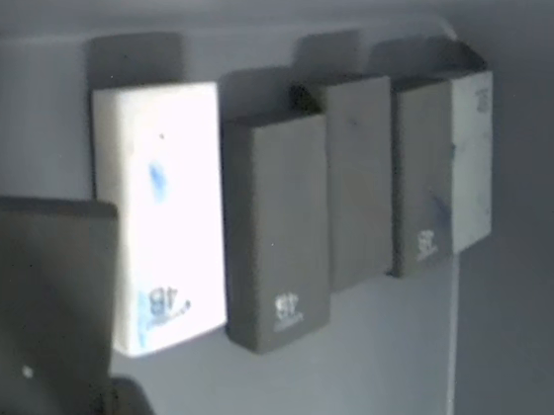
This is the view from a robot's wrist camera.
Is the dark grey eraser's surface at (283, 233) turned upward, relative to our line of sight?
no
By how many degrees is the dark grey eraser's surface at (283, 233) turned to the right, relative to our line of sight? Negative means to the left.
54
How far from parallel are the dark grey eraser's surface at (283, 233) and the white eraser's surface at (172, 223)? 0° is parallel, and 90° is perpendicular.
2 degrees
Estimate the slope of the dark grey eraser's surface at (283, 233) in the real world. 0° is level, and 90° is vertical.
1 degree
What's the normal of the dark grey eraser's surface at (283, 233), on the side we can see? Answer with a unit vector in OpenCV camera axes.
(0.79, 0.20, -0.59)
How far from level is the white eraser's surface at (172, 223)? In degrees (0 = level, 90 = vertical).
1 degree
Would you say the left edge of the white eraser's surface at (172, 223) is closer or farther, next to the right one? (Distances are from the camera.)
closer
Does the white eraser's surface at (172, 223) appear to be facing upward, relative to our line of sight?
no
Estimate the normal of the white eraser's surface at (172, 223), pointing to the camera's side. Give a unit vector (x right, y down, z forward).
(0.80, 0.18, -0.57)
